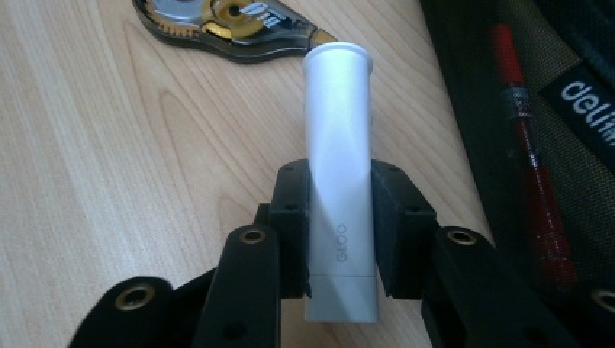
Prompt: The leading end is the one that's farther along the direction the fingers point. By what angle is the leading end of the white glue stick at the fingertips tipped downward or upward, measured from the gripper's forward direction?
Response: 61 deg up.

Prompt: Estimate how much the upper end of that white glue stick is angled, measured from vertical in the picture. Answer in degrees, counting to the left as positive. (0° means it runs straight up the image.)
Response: 1

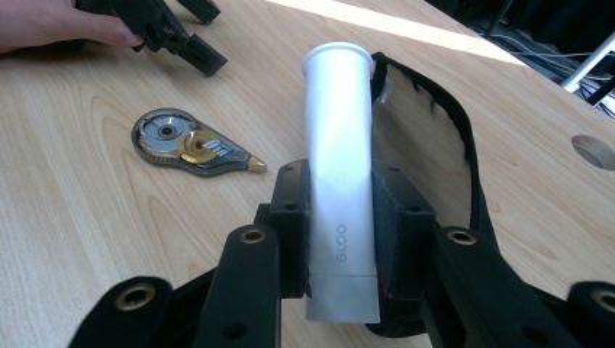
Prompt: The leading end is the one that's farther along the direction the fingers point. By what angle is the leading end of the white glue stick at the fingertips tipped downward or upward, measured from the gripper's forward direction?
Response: 54 deg up.

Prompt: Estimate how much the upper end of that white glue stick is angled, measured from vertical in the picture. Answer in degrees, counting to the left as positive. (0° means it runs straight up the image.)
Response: 1

